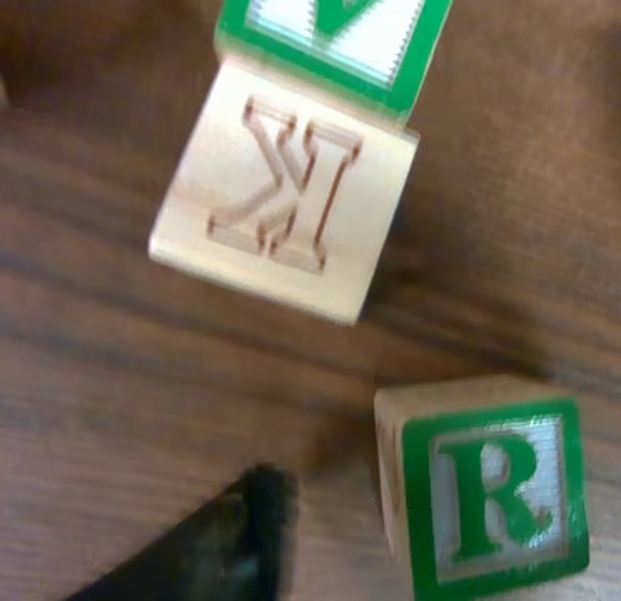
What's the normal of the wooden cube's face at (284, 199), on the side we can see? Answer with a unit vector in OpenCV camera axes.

x=0.01, y=-0.05, z=-1.00

